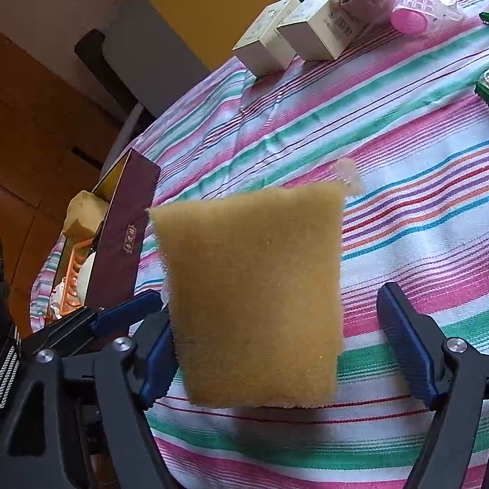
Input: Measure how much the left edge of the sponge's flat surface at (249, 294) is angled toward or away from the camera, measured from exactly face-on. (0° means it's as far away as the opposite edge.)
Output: away from the camera by 7°
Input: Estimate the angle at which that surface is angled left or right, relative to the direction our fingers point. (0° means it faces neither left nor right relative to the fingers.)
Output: right by 1°
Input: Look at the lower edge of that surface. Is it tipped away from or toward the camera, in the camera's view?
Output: away from the camera
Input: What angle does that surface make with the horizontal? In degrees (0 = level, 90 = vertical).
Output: 49°
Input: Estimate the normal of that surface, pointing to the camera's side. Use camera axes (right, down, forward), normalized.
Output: x=-0.14, y=0.12, z=-0.98
